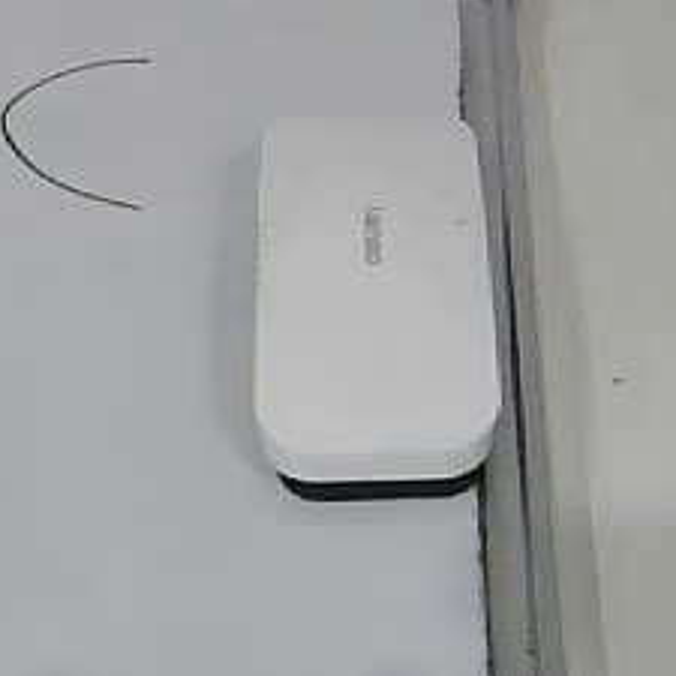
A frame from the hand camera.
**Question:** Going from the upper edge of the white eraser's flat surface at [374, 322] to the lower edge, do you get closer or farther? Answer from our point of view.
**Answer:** closer

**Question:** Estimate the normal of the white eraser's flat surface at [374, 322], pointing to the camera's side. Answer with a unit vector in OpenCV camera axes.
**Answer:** x=-0.03, y=-0.70, z=-0.71

